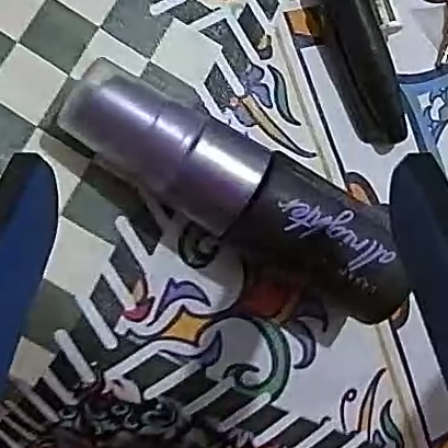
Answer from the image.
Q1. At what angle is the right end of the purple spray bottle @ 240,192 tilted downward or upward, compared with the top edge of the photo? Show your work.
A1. Ends: right 412,288; left 72,88
Result: down by 30 degrees

